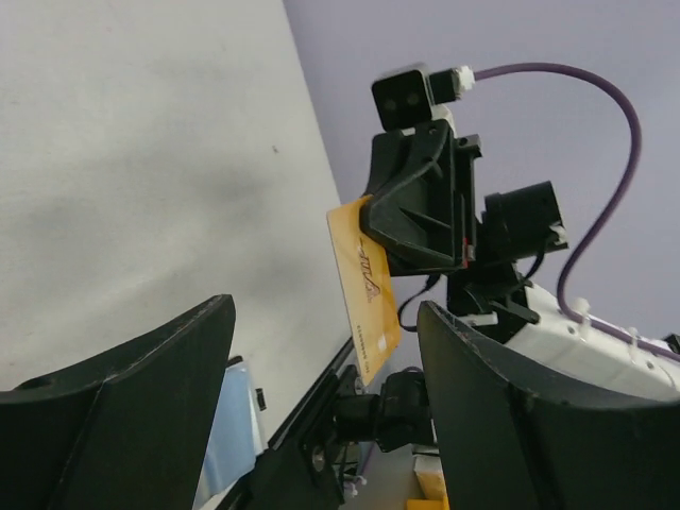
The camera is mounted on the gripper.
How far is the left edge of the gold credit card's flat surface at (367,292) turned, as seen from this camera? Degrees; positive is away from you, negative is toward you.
-62
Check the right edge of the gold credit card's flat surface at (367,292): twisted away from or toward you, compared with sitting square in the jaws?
Away from me.
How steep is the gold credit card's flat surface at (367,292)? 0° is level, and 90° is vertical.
10°.
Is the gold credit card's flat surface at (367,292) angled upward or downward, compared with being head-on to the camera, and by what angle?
6° upward.
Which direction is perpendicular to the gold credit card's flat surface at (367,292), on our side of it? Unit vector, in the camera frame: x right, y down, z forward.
(0.85, -0.09, -0.53)
